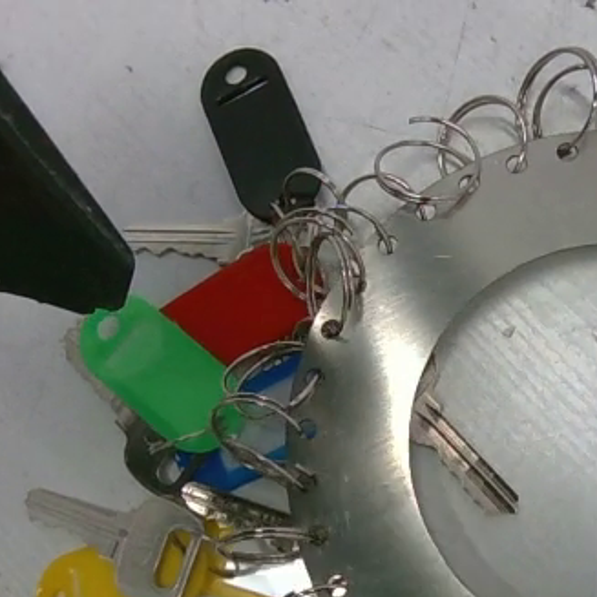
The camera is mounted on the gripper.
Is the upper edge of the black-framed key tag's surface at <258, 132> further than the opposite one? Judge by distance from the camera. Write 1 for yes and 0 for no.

1

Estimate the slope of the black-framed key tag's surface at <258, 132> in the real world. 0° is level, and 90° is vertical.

4 degrees

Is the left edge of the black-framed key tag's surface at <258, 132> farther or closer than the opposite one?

farther

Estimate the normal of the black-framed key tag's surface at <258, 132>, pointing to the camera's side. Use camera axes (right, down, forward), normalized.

(-0.28, -0.25, -0.93)

